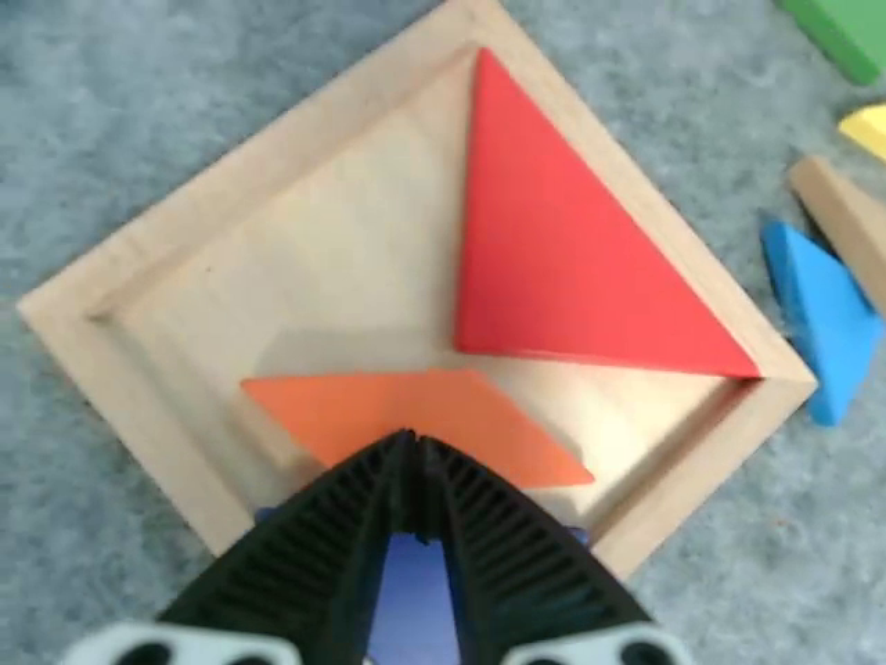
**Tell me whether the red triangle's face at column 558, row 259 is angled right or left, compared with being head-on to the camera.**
Right.

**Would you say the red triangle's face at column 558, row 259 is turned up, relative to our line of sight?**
Yes.

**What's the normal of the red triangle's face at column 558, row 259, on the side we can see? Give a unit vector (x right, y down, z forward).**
(0.12, -0.14, -0.98)

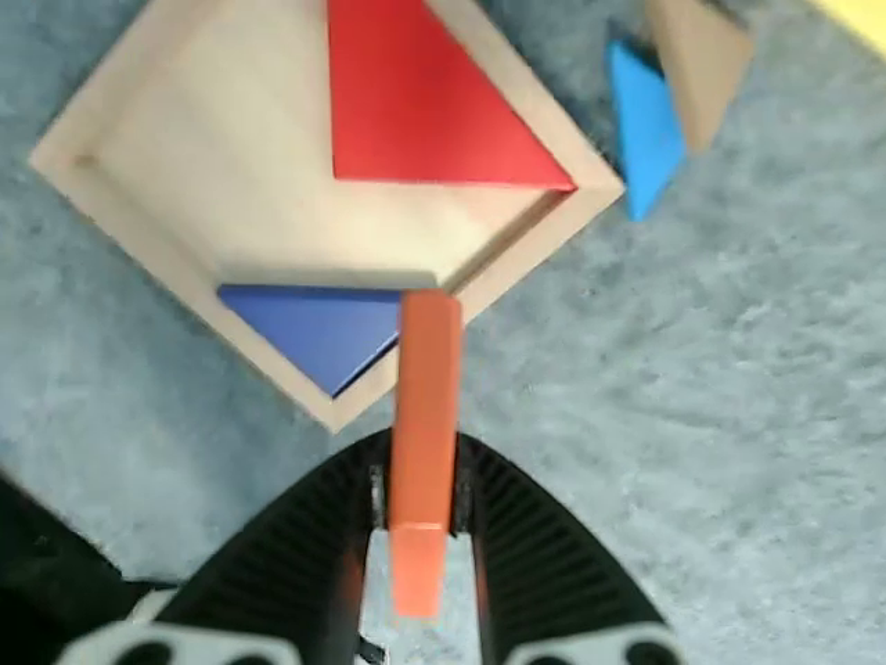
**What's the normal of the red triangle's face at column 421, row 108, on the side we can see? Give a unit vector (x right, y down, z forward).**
(-0.04, 0.37, -0.93)

